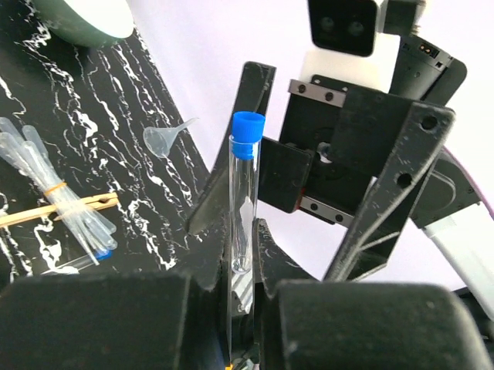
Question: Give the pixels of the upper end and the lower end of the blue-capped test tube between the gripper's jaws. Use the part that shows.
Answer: (246,112) and (241,274)

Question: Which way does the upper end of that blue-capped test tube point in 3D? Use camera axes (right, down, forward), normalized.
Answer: (0.03, -0.84, -0.54)

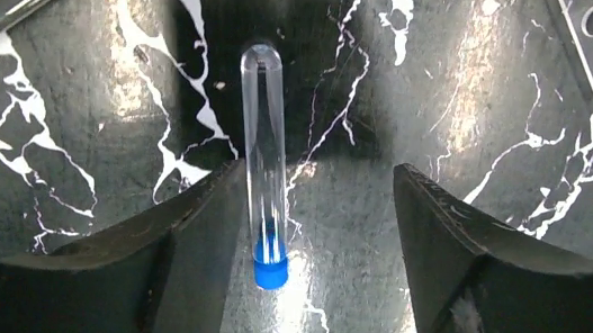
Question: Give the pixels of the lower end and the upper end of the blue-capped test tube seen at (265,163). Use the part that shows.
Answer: (272,289) and (260,44)

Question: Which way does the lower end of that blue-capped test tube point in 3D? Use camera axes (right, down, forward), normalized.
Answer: (0.02, 0.89, 0.46)

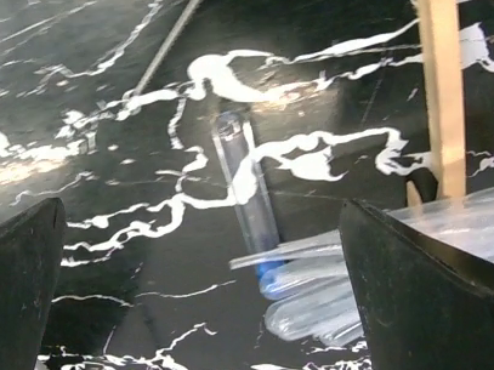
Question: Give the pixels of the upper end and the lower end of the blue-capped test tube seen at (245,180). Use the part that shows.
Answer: (223,111) and (267,250)

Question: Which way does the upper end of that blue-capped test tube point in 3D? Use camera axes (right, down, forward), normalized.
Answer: (-0.24, -0.77, -0.59)

